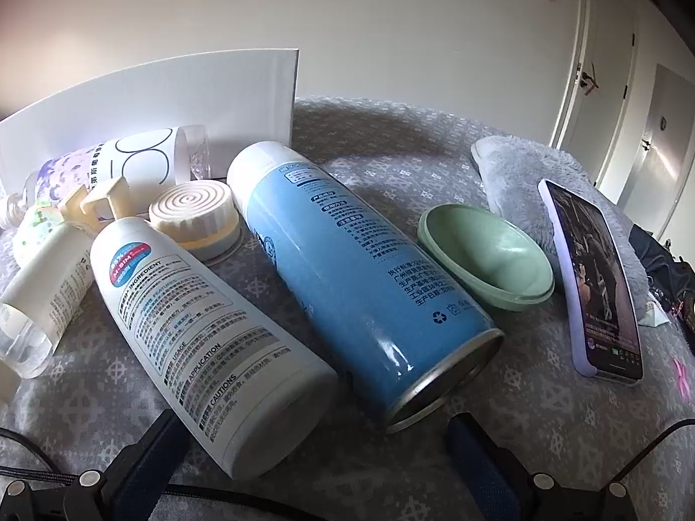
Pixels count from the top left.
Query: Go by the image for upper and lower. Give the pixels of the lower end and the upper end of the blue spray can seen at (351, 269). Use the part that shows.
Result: (452, 396) and (241, 152)
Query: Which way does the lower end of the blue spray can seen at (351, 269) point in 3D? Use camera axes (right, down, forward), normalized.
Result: [0.53, 0.61, -0.59]
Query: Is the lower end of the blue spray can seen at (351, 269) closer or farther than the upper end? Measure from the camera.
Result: closer
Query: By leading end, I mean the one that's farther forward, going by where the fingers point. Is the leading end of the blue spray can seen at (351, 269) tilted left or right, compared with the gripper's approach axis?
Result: left
